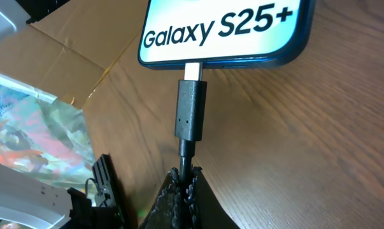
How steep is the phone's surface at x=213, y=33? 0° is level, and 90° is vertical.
14 degrees
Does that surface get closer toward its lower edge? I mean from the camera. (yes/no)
yes
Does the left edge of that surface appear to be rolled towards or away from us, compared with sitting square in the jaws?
away from us
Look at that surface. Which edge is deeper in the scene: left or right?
the left edge
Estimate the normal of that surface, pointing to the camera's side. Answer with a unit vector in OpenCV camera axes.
(-0.50, -0.15, -0.85)
